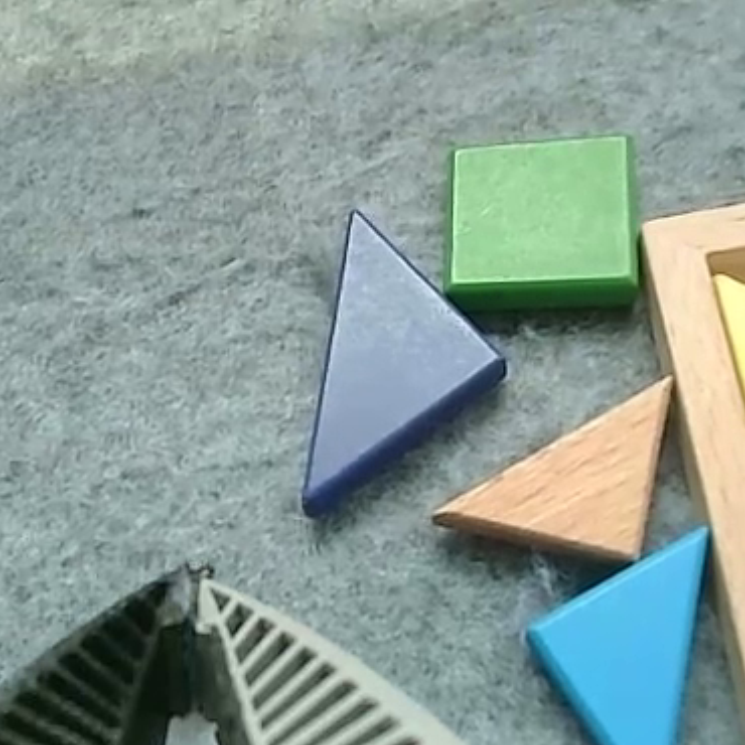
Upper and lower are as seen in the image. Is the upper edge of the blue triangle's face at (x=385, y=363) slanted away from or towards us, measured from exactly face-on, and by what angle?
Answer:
away from us by 27°
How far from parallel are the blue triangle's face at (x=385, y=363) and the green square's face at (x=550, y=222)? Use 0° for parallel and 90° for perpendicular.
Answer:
1°
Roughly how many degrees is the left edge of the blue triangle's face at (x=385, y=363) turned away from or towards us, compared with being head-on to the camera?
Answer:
away from us by 8°
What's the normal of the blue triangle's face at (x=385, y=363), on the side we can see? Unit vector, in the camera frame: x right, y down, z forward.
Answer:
(-0.13, -0.45, -0.89)
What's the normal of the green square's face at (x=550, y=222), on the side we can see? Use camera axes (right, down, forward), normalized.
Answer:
(-0.14, -0.45, -0.88)
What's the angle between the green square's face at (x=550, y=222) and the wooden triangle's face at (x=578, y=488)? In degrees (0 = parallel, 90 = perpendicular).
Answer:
1°
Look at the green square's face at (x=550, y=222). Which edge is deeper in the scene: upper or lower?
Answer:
the upper edge
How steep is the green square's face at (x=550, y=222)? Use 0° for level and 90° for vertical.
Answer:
0°
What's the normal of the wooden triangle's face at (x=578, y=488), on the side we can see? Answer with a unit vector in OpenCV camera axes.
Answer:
(-0.13, -0.45, -0.88)
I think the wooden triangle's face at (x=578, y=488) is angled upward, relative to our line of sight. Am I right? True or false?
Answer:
true
